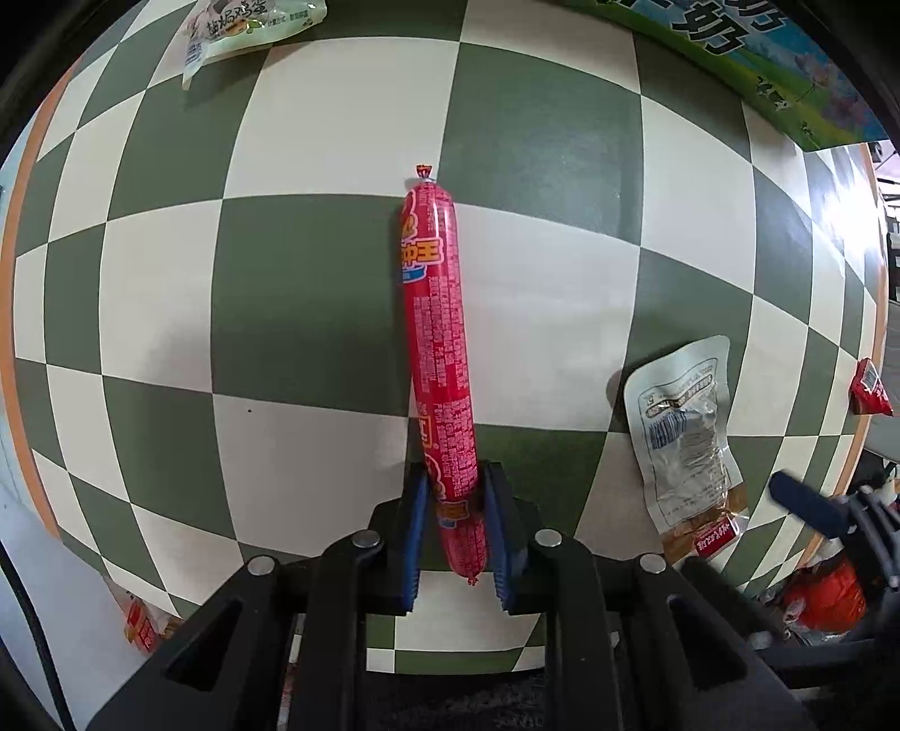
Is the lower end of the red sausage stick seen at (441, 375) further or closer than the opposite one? further
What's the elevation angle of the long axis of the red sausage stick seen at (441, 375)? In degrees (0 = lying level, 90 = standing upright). 3 degrees
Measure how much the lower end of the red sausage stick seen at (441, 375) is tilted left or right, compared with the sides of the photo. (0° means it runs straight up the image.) 6 degrees right
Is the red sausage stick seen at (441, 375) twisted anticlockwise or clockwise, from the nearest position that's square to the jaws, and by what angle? 6 degrees anticlockwise
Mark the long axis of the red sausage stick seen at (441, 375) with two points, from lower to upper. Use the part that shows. (465, 584) and (421, 165)
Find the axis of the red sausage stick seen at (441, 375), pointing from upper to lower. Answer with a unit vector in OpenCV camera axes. x=0.10, y=0.98, z=0.16
